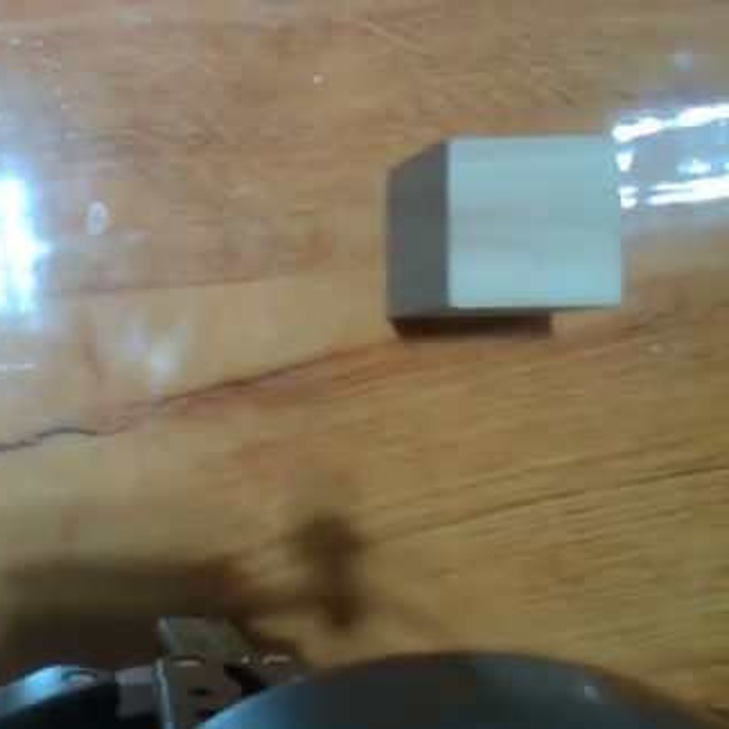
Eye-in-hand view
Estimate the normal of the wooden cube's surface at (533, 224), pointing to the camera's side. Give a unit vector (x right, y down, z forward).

x=0.35, y=-0.01, z=-0.94

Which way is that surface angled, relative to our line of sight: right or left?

right

